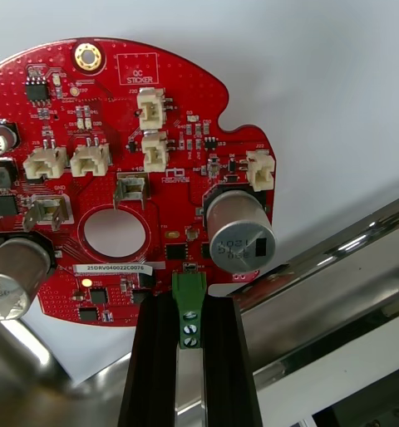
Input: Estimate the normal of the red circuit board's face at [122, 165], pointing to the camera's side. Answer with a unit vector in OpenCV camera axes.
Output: (0.09, 0.54, -0.84)
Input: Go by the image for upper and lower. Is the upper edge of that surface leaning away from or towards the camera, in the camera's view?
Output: Towards the camera.
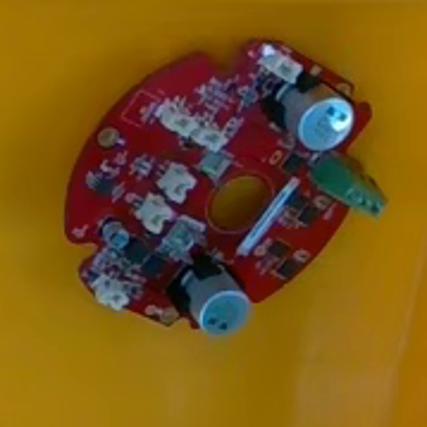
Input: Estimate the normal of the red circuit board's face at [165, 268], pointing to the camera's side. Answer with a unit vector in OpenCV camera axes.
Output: (0.44, 0.53, -0.72)
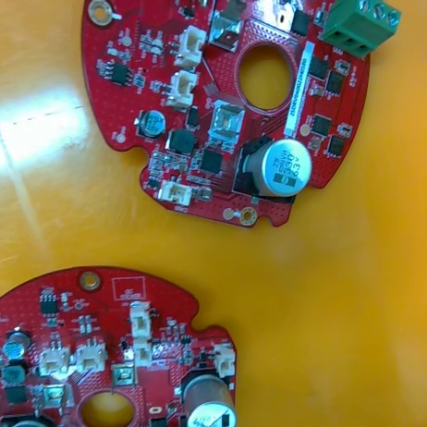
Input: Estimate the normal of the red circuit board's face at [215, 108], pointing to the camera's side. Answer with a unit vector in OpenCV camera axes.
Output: (0.33, 0.05, -0.94)
